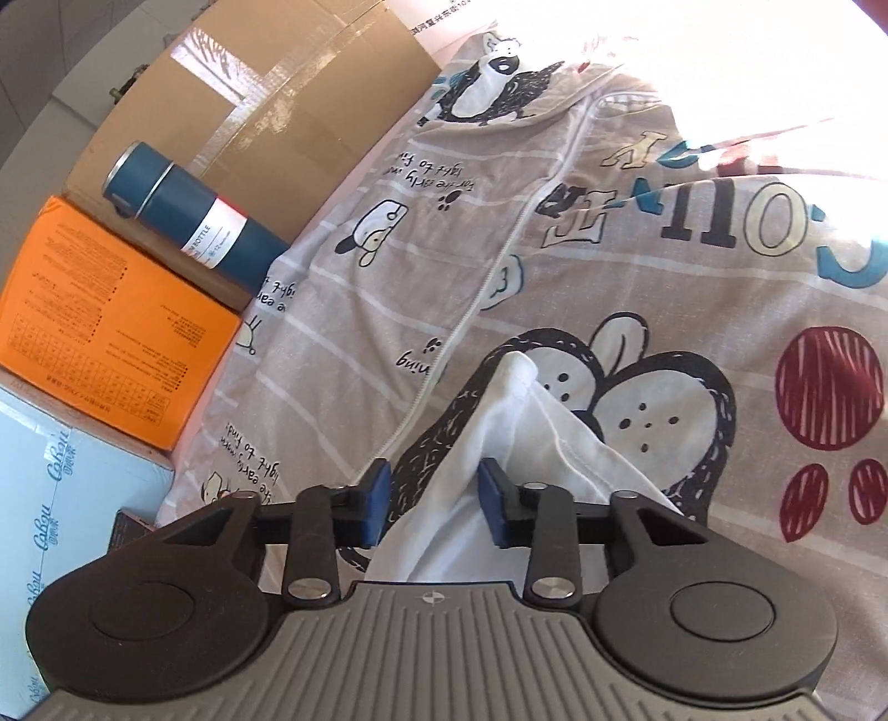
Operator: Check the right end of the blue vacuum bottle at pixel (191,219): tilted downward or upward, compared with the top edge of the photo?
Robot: Downward.
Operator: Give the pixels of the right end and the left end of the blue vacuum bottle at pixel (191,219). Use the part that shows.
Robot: (269,274) and (114,164)
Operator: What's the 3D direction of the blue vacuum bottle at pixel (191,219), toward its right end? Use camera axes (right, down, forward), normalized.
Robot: [0.56, 0.44, 0.70]
